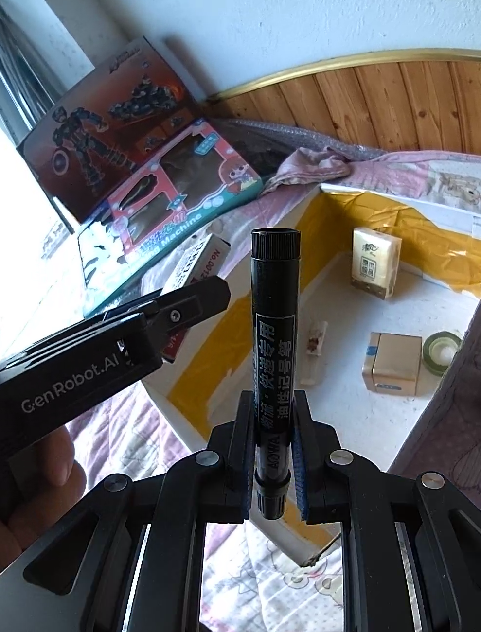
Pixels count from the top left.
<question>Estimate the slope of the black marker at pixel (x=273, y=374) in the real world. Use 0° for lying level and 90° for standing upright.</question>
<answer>51°</answer>
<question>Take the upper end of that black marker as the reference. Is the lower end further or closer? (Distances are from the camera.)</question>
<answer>Further</answer>
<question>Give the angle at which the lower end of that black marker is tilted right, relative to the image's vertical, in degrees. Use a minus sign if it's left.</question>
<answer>0</answer>
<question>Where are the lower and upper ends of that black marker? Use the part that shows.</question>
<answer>(x=271, y=519) and (x=273, y=228)</answer>
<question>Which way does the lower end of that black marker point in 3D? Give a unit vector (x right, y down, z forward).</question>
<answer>x=0.03, y=0.94, z=0.35</answer>
